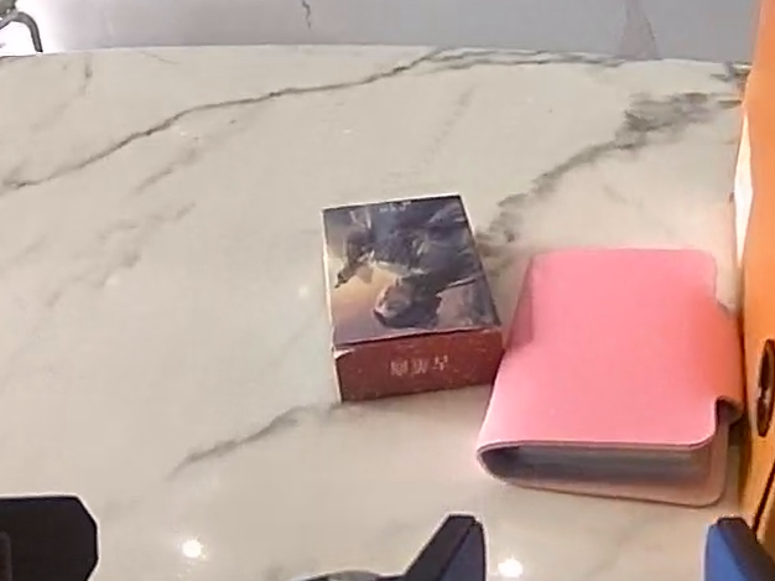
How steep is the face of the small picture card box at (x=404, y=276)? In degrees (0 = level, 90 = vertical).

0°.

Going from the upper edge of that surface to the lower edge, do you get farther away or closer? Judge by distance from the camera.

Closer.

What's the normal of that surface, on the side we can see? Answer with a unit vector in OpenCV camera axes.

(-0.07, -0.80, -0.60)

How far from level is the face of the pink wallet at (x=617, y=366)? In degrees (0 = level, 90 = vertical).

7°.

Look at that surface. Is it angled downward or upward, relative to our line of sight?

Upward.

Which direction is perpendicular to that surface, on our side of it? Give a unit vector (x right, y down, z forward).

(-0.18, -0.81, -0.56)

